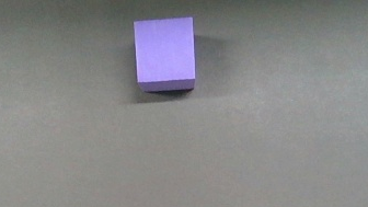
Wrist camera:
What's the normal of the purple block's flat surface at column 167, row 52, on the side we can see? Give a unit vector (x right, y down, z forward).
[0.00, -0.13, -0.99]
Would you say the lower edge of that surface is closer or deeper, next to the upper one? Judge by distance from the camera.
closer
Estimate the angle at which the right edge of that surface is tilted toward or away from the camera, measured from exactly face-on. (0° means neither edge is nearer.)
2 degrees toward the camera
